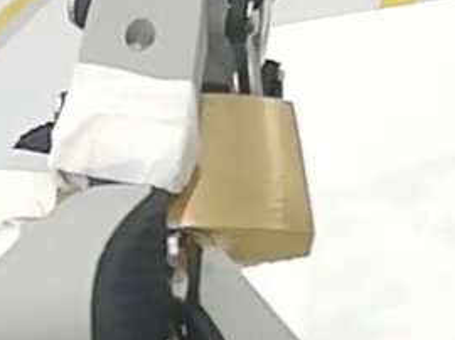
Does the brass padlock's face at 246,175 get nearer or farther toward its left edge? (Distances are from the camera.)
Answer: nearer
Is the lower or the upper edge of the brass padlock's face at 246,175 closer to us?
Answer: the lower edge
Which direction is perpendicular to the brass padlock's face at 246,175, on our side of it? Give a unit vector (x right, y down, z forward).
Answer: (0.30, -0.53, -0.80)
